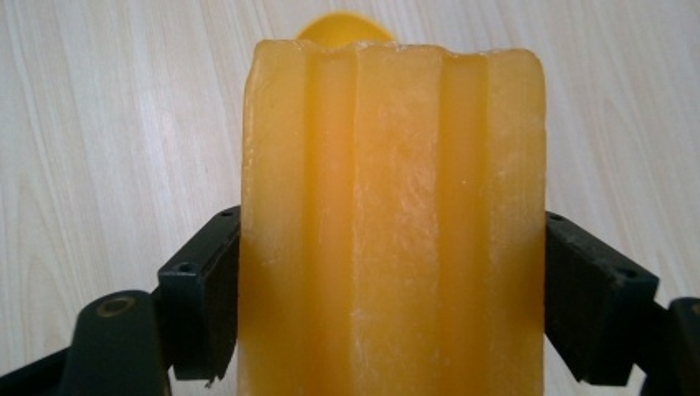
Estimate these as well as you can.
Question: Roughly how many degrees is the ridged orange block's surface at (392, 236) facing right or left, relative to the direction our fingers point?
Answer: Left by 2°

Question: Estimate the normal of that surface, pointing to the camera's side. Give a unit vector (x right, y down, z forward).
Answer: [-0.02, -0.04, -1.00]

